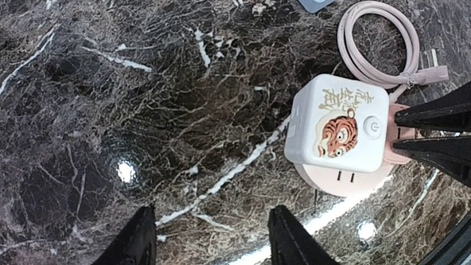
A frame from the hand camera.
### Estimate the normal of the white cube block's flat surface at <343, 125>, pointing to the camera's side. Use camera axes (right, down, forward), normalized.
x=0.02, y=-0.07, z=-1.00

